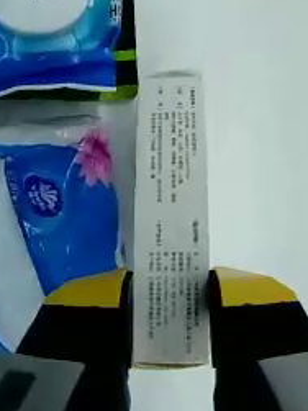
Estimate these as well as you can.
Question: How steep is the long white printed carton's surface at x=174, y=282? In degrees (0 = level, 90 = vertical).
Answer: 26°

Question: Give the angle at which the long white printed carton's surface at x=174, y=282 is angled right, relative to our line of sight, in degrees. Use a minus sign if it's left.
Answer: 0

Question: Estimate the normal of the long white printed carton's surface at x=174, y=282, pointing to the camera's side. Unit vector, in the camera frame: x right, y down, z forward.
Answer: x=-0.06, y=-0.33, z=-0.94

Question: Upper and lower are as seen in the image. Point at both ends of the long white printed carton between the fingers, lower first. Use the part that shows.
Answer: x=173, y=368 and x=170, y=71

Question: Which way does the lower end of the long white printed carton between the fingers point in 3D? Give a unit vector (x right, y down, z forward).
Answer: x=-0.01, y=0.95, z=-0.30

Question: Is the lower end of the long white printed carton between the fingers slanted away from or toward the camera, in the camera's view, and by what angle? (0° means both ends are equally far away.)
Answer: toward by 18°

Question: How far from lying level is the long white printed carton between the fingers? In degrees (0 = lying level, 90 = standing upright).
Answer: 23°

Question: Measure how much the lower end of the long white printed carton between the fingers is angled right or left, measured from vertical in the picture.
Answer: right by 1°

